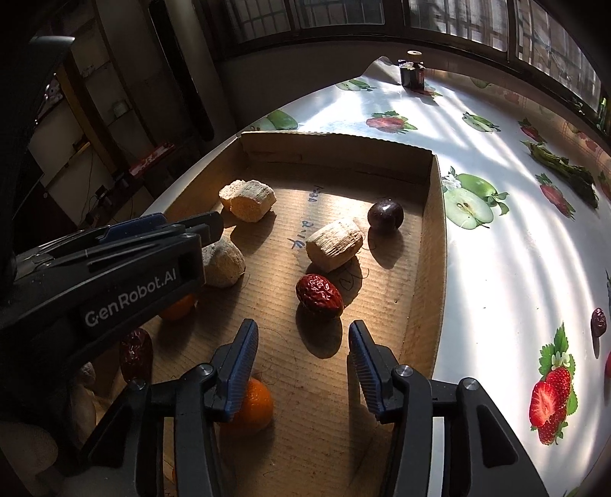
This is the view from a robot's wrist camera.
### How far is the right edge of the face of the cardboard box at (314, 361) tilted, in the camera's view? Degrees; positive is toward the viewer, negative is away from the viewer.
6

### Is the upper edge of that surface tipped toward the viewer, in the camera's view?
No.

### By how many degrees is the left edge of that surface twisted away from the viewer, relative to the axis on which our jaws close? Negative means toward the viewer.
9

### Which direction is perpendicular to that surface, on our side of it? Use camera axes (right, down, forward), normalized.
[-0.14, -0.58, -0.80]

